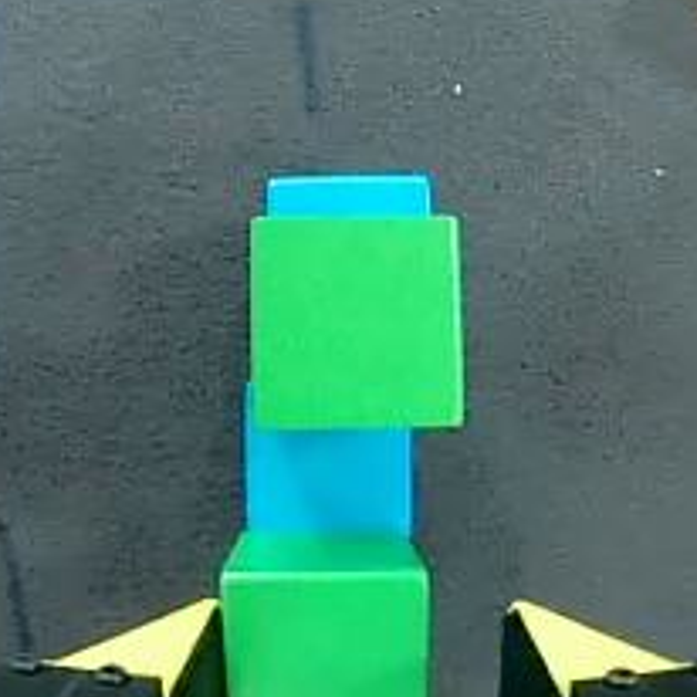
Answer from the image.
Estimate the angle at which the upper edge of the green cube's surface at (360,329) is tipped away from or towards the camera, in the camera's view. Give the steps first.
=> Normal (right, down, forward): [0.04, -0.05, -1.00]
Result: 4 deg away from the camera.
